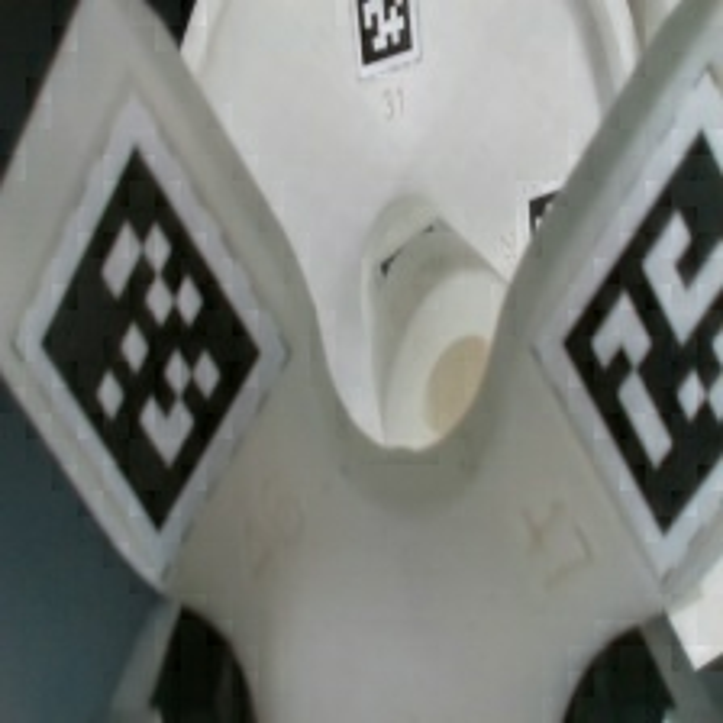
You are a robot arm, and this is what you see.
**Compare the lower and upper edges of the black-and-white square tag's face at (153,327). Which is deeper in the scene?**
Lower

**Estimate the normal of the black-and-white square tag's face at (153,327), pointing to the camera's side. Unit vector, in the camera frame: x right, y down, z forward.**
(0.00, 0.33, -0.94)

